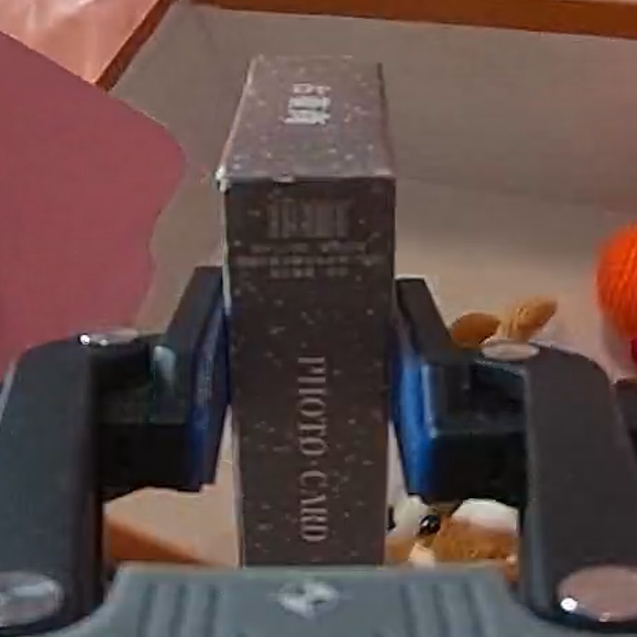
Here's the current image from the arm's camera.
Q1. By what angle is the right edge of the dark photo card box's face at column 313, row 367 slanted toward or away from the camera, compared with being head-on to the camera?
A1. 0°.

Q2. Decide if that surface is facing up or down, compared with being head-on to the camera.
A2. Down.

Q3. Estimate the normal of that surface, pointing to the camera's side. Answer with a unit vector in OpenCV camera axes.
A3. [0.01, 0.42, -0.91]

